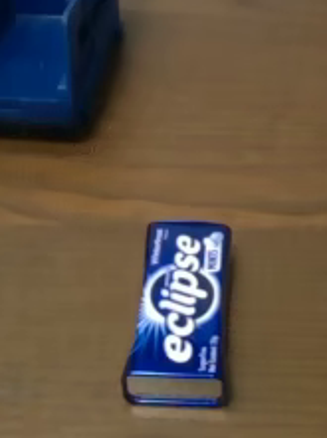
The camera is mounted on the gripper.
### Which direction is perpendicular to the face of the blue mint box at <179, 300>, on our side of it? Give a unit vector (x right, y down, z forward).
(-0.04, -0.68, -0.74)

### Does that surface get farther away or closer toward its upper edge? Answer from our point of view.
farther away

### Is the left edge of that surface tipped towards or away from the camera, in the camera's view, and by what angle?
away by 2°

